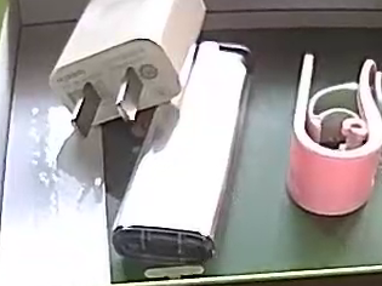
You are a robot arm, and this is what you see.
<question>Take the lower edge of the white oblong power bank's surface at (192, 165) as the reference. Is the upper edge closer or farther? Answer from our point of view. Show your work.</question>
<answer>Normal (right, down, forward): (0.00, -0.78, -0.62)
Result: Farther.</answer>
